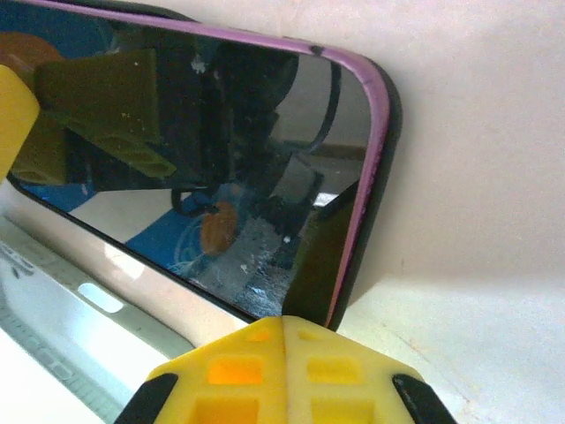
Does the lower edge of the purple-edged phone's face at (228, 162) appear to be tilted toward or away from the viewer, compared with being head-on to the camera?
Away.
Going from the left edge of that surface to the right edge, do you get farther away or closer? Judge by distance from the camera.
Closer.
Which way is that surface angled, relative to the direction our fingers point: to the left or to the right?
Left.
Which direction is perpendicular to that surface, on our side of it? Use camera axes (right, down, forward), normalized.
[-0.45, 0.34, -0.82]
